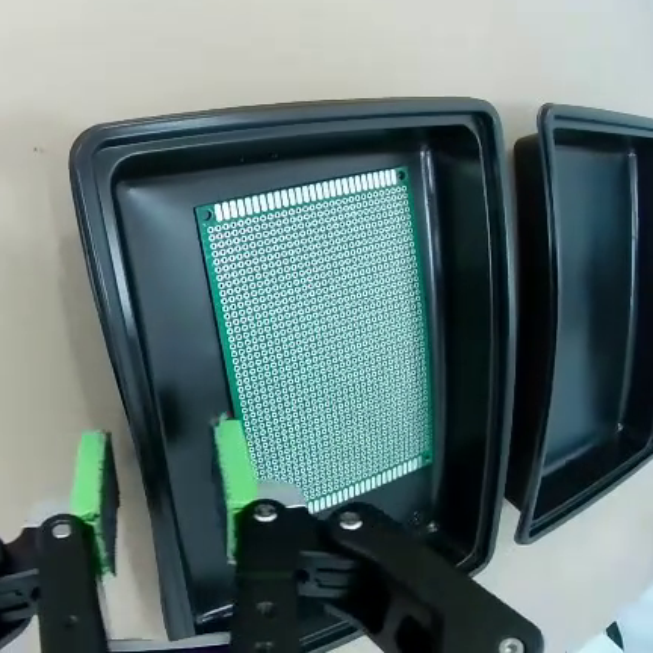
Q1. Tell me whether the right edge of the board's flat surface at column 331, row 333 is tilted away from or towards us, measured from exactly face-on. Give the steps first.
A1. Normal (right, down, forward): x=0.49, y=0.19, z=-0.85
Result: Away

